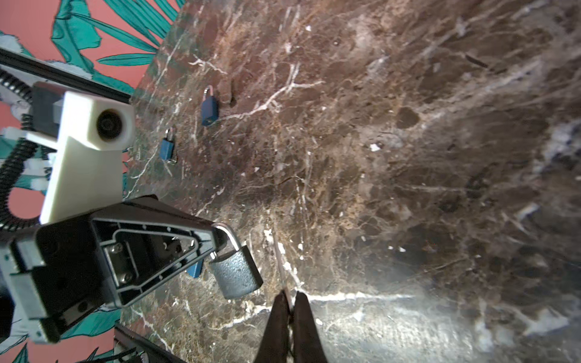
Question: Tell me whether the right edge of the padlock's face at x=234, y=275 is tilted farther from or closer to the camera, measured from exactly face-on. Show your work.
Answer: Normal (right, down, forward): x=-0.26, y=0.05, z=-0.96
Result: closer

